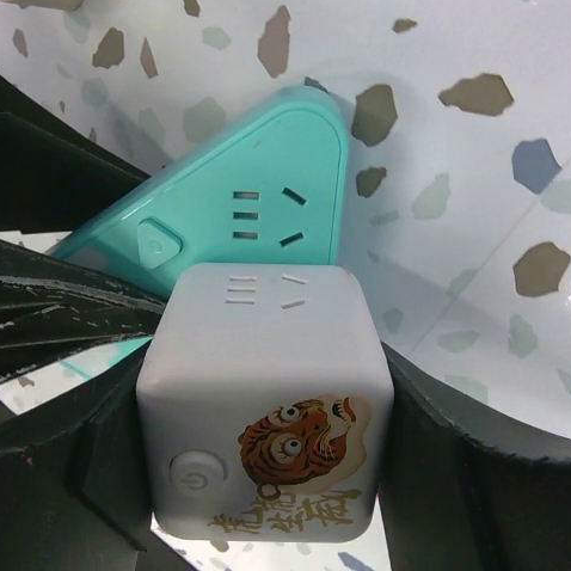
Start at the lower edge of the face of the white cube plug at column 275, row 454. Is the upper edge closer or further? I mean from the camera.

Closer

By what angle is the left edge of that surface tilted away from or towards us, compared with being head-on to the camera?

1° towards

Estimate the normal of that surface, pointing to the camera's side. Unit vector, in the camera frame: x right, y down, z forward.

[0.03, 0.39, -0.92]

